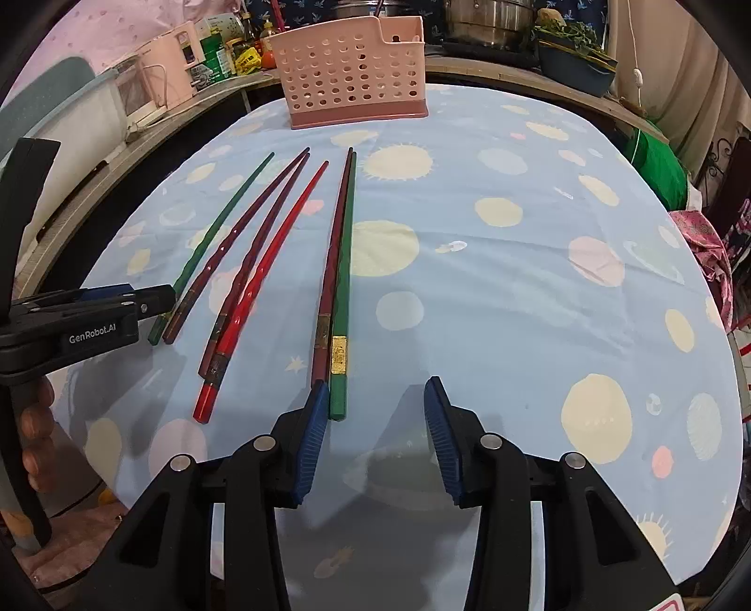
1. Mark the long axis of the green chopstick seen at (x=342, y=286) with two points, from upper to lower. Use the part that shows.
(x=354, y=152) and (x=336, y=420)
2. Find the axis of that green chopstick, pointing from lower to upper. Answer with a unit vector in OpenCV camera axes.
x=-0.02, y=-0.81, z=0.58
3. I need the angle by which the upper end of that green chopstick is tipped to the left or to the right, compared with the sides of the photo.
4 degrees to the right
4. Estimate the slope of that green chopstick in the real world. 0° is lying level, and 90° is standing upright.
1 degree
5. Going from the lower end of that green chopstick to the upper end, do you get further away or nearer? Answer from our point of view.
Further away
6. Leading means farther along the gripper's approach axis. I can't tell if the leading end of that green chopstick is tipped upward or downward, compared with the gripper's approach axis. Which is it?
Upward
